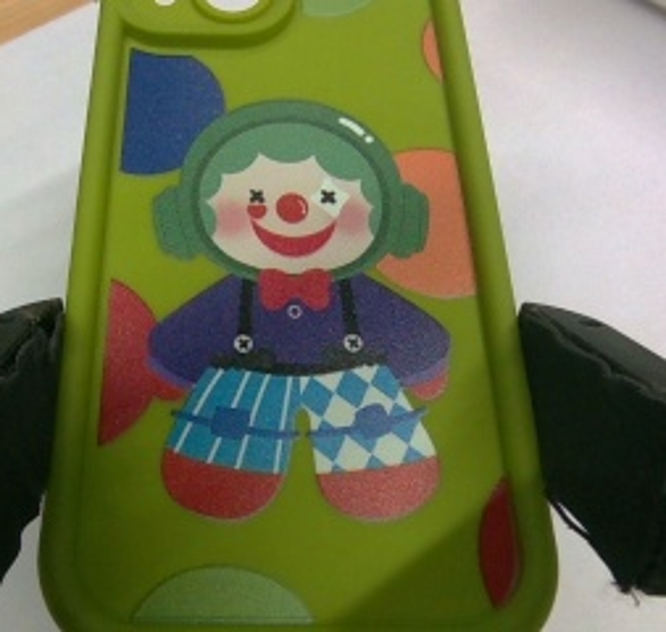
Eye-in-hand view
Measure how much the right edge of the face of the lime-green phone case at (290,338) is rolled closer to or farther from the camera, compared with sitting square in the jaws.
0°
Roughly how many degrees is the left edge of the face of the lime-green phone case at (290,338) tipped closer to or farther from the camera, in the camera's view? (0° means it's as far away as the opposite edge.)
closer to the camera by 6°
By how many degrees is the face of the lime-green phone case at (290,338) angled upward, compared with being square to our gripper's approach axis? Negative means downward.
37
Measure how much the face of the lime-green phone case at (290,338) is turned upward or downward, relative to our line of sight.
upward by 17°
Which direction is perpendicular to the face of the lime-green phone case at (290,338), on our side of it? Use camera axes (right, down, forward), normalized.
[0.17, -0.33, -0.93]
